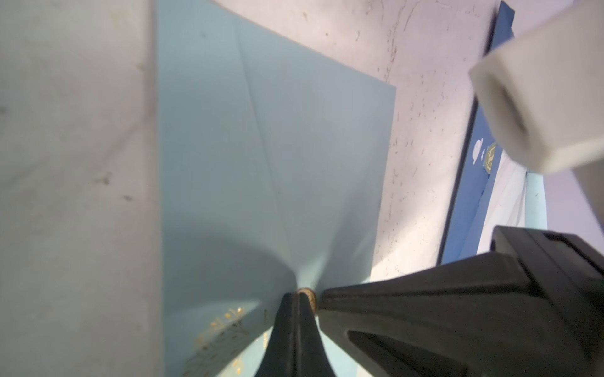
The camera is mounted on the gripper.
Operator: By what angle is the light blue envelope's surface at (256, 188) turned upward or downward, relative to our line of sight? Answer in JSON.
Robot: {"direction": "down", "degrees": 12}
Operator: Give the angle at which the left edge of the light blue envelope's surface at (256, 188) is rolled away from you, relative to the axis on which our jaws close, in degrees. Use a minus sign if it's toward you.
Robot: -34
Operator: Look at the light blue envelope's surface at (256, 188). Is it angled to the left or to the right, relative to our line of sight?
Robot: Right.
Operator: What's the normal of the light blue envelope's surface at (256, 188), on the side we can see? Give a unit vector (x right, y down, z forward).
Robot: [0.58, 0.19, -0.80]
